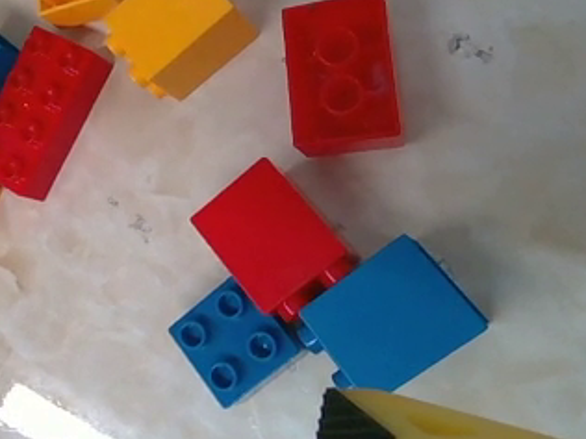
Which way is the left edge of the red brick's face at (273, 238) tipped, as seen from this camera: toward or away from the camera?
Away.
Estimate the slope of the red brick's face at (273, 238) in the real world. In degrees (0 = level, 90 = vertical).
2 degrees.
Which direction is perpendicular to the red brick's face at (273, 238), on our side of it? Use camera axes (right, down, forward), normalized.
(-0.19, -0.08, -0.98)
